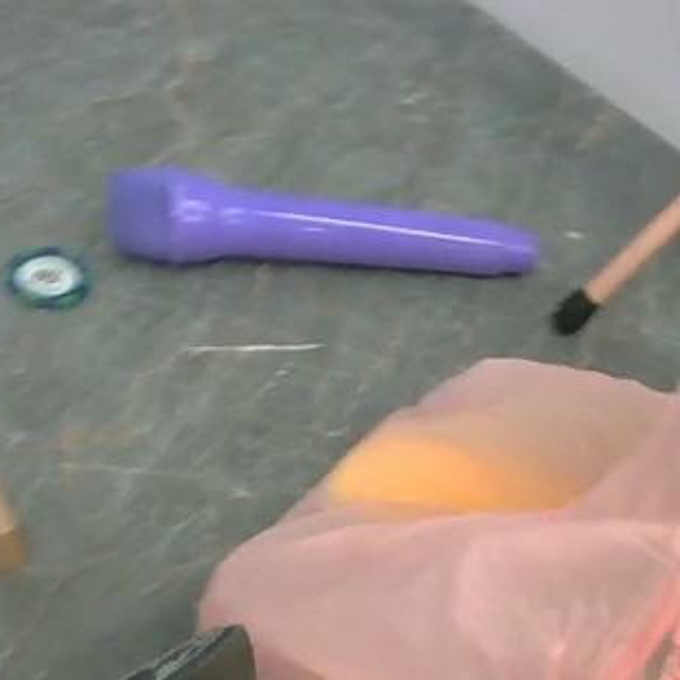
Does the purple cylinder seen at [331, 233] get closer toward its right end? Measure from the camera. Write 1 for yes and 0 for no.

0

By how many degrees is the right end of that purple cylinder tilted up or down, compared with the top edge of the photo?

6 degrees down

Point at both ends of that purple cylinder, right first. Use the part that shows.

[537, 253] and [106, 212]

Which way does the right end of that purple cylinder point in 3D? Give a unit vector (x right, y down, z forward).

(0.97, 0.03, 0.25)

